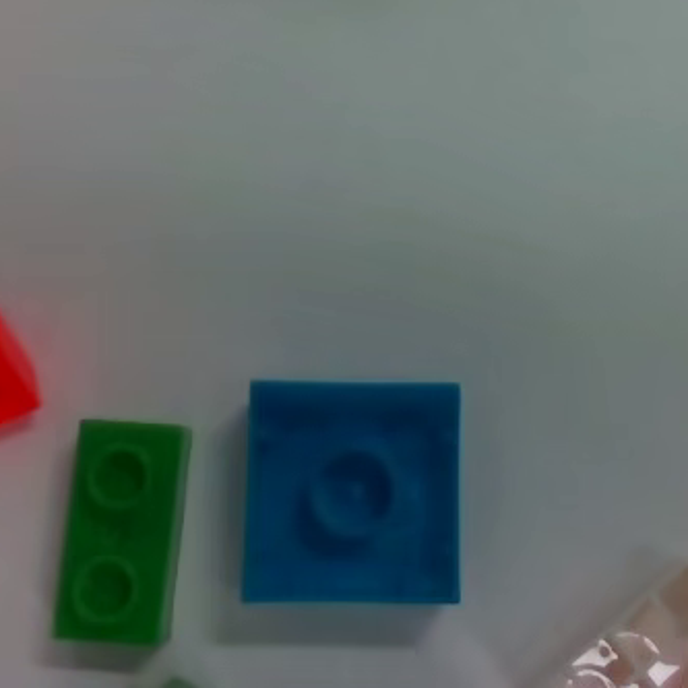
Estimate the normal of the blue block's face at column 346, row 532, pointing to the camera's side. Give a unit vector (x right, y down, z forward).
[-0.05, -0.11, -0.99]
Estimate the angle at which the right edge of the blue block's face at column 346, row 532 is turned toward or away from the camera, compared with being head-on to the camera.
Toward the camera by 3 degrees
